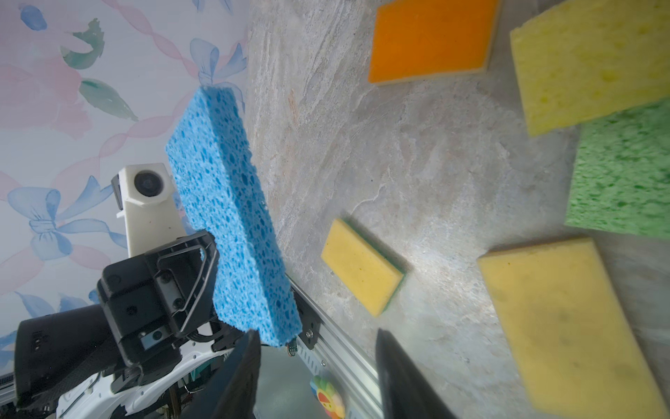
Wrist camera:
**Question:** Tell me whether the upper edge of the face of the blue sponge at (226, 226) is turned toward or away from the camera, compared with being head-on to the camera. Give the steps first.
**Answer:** Normal (right, down, forward): x=-0.62, y=0.26, z=-0.74
Result: Toward.

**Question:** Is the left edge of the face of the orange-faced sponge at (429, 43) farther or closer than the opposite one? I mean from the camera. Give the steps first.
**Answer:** Normal (right, down, forward): x=-0.71, y=0.16, z=-0.69
Result: Farther.

